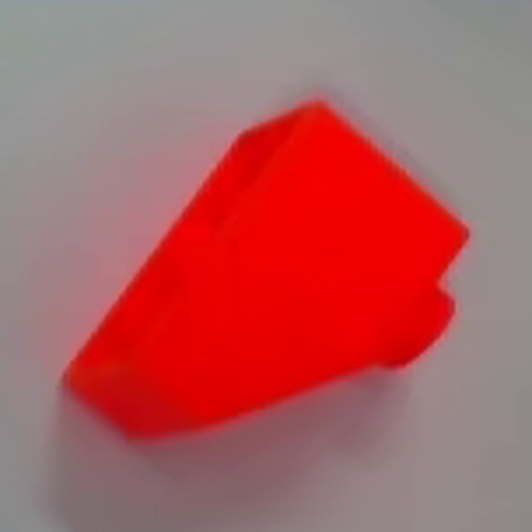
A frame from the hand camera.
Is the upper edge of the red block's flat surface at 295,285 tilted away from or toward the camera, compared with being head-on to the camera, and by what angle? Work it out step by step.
Normal (right, down, forward): [0.41, -0.11, -0.91]
Result: 7° away
